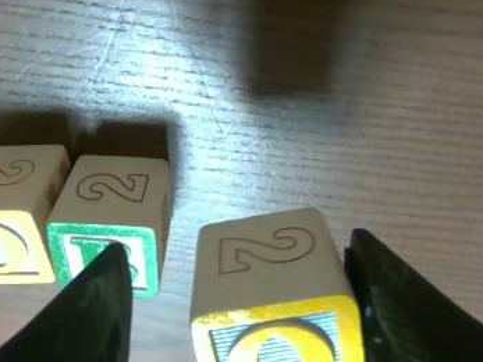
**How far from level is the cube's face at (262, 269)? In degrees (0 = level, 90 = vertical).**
83 degrees

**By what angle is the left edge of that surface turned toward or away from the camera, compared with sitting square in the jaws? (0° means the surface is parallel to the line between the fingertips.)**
away from the camera by 10 degrees

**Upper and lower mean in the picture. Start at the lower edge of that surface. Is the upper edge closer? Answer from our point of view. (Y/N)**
N

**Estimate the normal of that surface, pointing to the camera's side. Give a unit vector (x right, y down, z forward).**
[-0.16, -0.83, -0.54]

